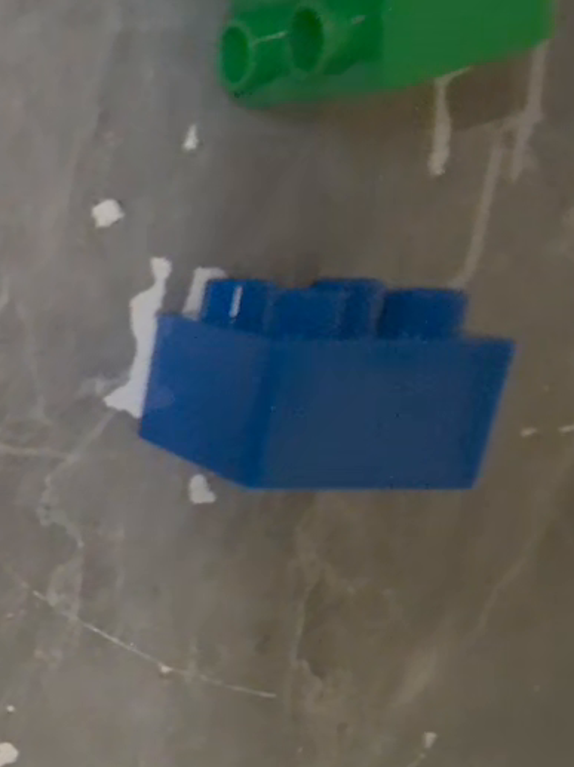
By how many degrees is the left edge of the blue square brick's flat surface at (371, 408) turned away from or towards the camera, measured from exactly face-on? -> 34 degrees towards the camera
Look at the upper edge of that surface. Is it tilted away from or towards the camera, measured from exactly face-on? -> Towards the camera
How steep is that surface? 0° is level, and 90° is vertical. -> 3 degrees
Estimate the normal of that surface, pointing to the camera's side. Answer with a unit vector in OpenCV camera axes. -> x=0.50, y=0.21, z=-0.84
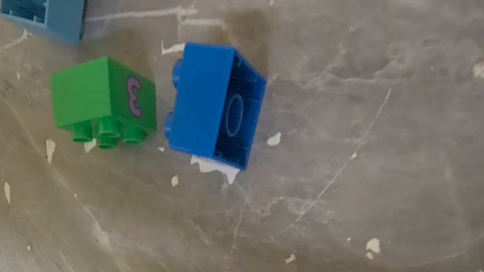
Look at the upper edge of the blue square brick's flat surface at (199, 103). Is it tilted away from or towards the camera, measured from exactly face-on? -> Away from the camera
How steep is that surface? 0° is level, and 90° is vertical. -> 9 degrees
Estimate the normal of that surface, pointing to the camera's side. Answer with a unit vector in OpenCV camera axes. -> x=-0.21, y=-0.14, z=-0.97
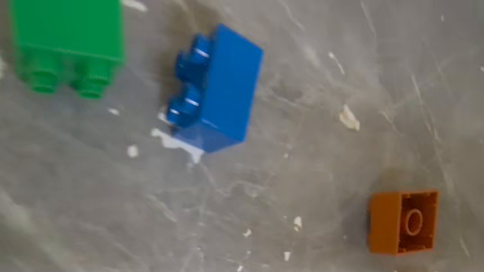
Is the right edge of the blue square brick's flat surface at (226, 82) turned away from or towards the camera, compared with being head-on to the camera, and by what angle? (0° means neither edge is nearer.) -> 27 degrees away from the camera
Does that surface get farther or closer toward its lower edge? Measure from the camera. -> Closer
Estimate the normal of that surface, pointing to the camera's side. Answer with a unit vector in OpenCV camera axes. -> x=0.47, y=-0.16, z=-0.87
